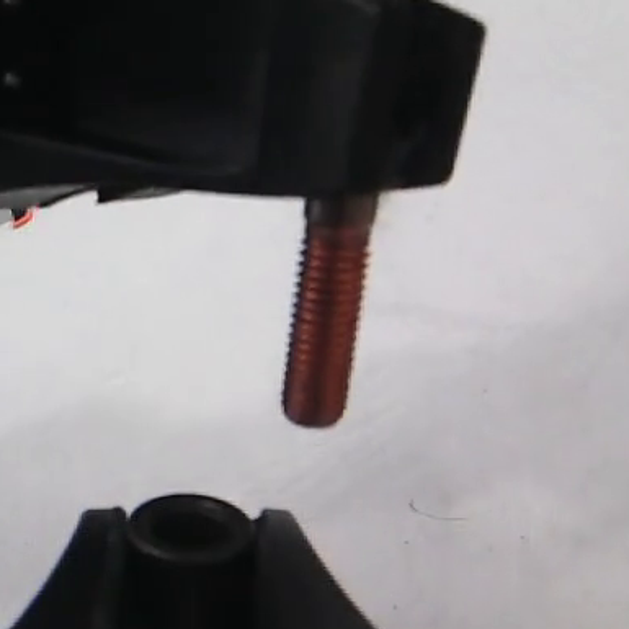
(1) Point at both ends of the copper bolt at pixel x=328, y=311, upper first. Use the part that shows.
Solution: x=344, y=191 and x=312, y=427
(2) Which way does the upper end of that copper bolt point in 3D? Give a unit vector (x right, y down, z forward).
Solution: (0.11, -0.94, -0.33)
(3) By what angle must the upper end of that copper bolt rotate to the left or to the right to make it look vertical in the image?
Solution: Turn it 8 degrees left.
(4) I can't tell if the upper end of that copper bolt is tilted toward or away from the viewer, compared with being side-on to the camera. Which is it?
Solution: Toward.
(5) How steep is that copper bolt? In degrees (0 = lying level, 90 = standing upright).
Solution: 51 degrees.
